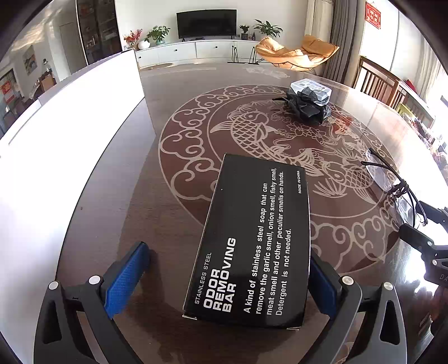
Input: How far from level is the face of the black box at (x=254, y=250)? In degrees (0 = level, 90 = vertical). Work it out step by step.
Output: Normal (right, down, forward): x=0.04, y=-0.62, z=-0.78
Up: x=0.01, y=-0.61, z=-0.79
Result: 2°.
